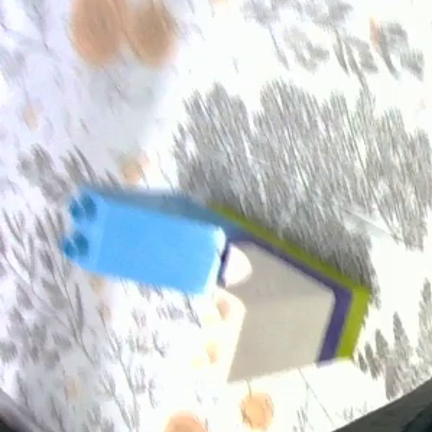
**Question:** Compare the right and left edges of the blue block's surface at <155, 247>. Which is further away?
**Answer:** Left

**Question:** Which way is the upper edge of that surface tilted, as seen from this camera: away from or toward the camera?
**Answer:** Toward

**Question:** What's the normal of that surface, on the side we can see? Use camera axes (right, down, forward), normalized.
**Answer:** (-0.25, 0.23, -0.94)

